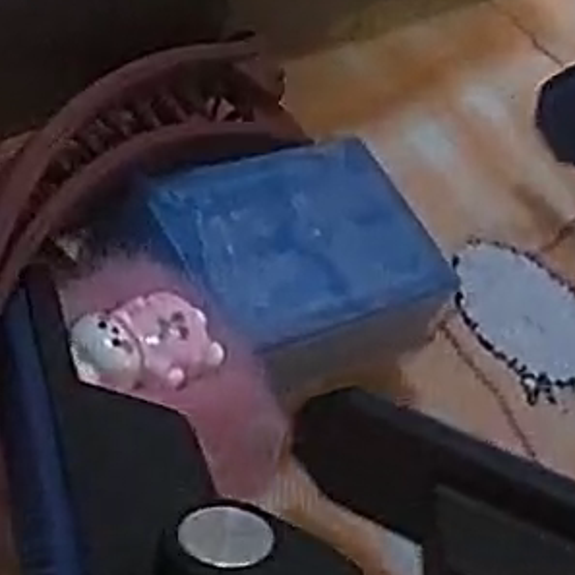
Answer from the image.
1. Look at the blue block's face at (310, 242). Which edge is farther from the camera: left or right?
The right edge.
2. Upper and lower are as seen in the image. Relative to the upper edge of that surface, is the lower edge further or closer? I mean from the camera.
Closer.
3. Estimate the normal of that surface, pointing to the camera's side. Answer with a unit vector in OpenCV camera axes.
x=0.46, y=-0.49, z=-0.74
